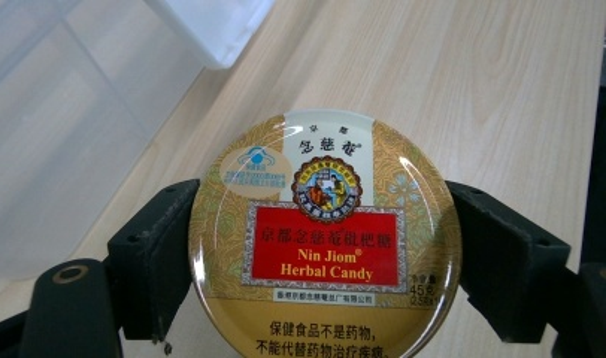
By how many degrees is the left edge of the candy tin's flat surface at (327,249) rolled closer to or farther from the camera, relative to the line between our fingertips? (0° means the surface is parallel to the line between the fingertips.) 1 degree farther.
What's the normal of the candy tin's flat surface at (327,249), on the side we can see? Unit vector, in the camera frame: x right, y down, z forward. (0.03, -0.23, -0.97)
